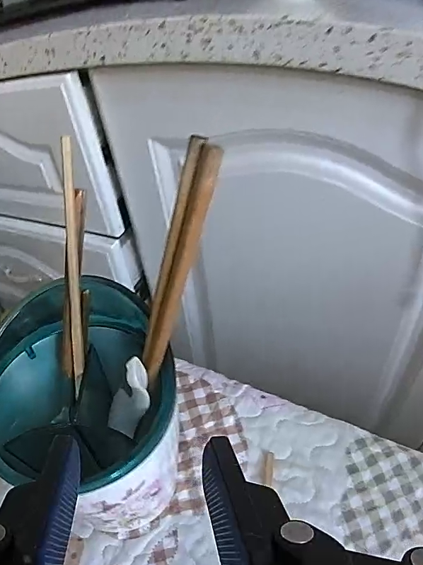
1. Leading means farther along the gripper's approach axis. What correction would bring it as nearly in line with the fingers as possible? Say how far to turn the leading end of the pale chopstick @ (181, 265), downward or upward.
Turn it up by 64 degrees.
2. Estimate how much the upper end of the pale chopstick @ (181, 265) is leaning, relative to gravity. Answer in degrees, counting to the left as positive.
-23
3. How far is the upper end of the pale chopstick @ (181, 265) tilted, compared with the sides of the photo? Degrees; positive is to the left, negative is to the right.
-16
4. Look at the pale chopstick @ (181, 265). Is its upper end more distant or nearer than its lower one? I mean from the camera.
Nearer.
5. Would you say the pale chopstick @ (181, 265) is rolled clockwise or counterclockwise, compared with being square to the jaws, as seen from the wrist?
CW.
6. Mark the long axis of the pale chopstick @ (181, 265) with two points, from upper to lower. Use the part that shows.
(214, 145) and (146, 384)
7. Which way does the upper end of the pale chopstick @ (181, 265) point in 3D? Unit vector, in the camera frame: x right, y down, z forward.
(0.28, -0.81, -0.51)
